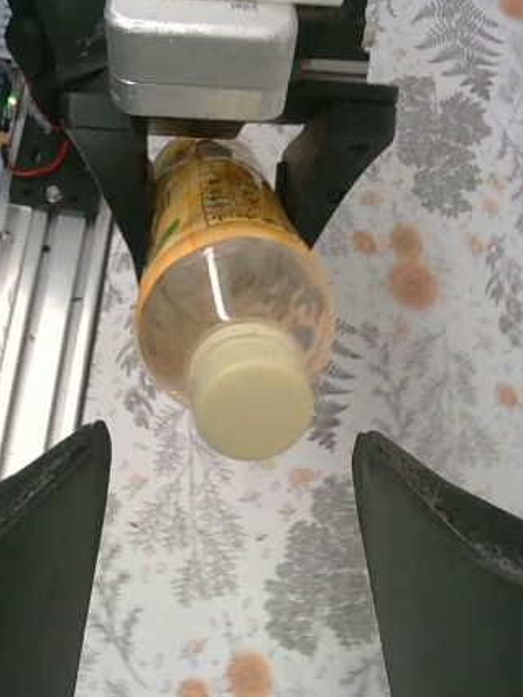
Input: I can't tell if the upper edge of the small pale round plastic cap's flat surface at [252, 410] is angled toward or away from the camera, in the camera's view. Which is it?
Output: toward
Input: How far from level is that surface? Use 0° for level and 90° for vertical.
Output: 45 degrees
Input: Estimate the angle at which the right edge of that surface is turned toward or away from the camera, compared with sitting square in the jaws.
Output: away by 4 degrees
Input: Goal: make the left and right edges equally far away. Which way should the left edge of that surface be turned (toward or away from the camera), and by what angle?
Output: turn it away from the camera by 6 degrees
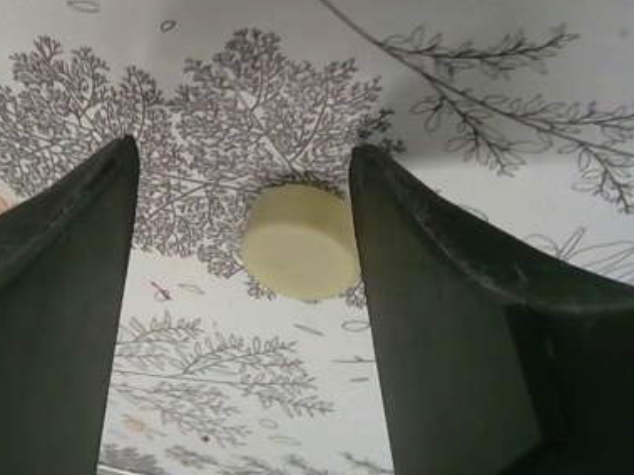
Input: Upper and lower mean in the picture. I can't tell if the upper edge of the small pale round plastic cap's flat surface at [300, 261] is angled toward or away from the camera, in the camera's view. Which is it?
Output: toward
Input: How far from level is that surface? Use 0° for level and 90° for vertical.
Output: 4 degrees
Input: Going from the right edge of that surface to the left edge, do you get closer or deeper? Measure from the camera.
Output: deeper
